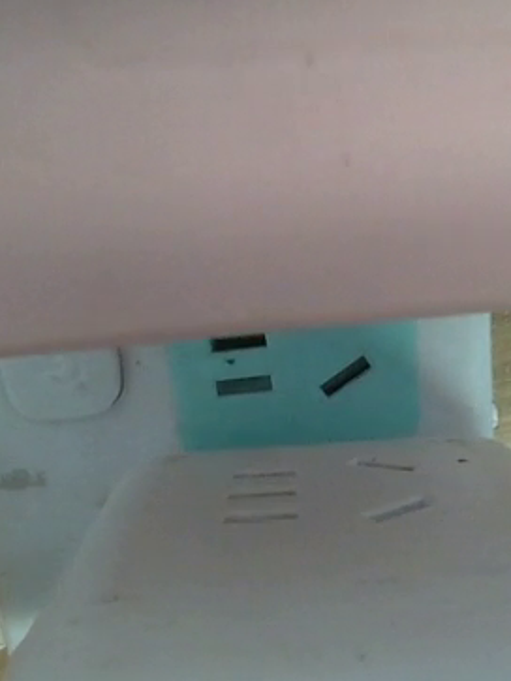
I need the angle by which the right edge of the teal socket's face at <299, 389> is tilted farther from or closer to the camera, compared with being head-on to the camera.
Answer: 3° farther from the camera.
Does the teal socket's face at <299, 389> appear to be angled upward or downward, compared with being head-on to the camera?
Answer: Downward.
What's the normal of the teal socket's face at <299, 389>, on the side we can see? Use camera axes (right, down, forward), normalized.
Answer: [-0.01, 0.19, -0.98]
